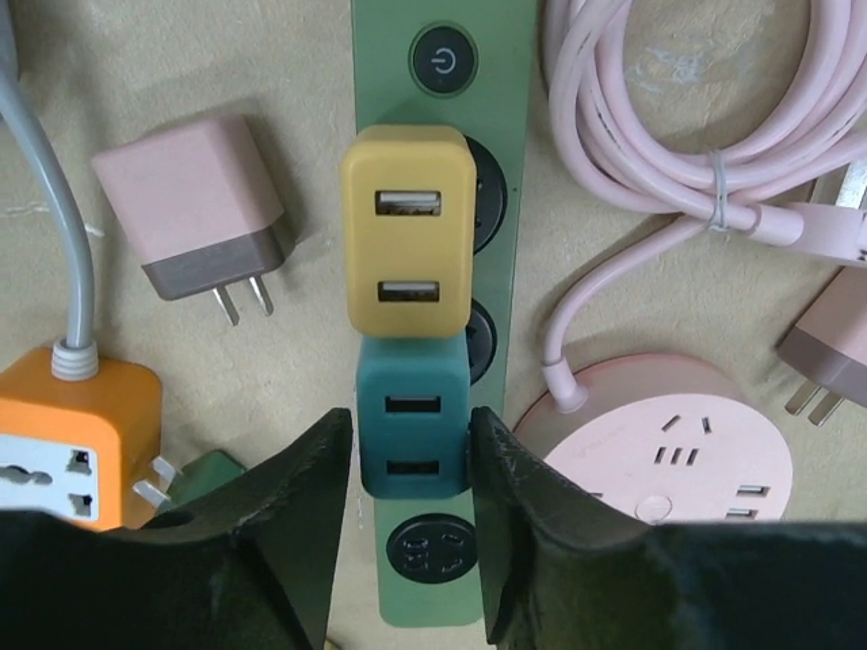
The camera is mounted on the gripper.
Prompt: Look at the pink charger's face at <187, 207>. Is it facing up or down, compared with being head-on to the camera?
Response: down

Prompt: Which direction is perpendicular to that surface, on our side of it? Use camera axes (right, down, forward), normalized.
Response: (0.04, 0.38, -0.92)

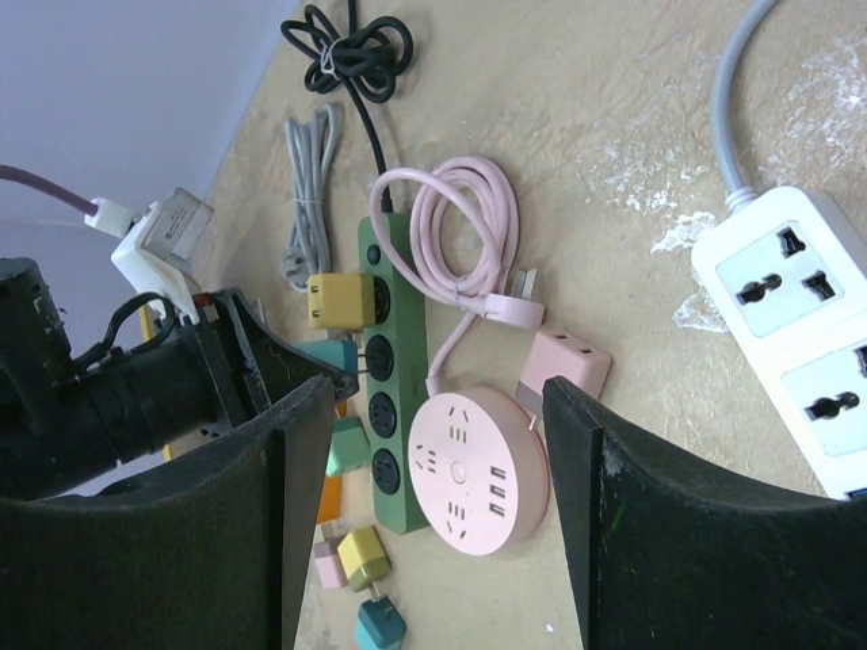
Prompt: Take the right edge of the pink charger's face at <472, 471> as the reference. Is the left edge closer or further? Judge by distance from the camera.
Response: further

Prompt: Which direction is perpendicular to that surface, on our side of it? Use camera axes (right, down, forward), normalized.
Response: (-0.77, 0.06, -0.63)

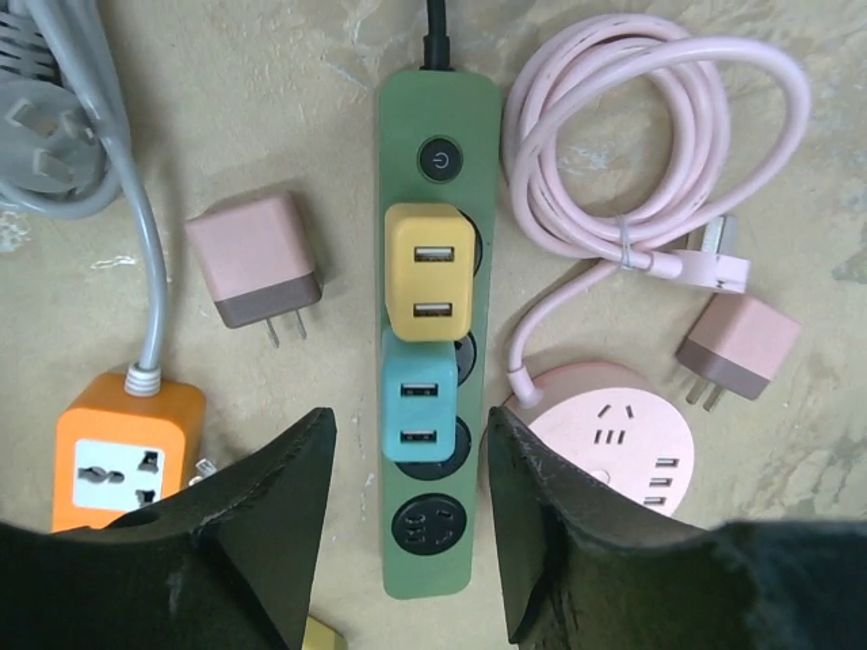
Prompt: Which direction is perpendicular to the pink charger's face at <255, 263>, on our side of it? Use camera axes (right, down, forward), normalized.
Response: (0.16, 0.29, -0.94)

